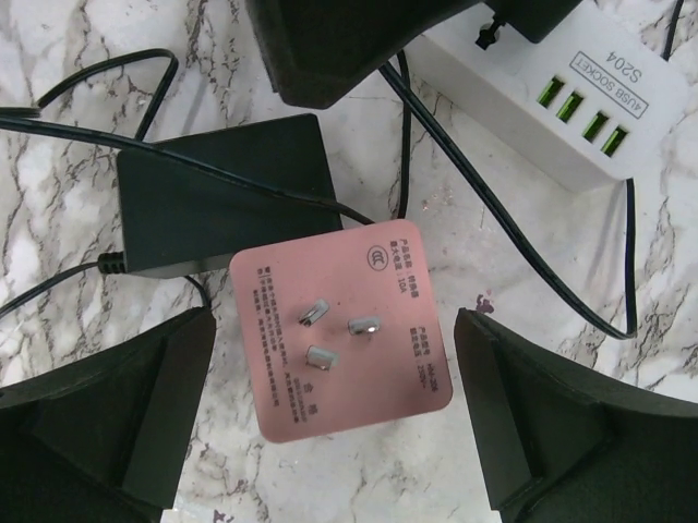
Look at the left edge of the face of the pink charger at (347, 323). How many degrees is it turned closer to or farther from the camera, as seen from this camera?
0 deg
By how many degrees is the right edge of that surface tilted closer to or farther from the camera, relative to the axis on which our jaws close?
farther by 1 deg
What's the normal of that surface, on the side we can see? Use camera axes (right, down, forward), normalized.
x=0.00, y=-0.08, z=-1.00
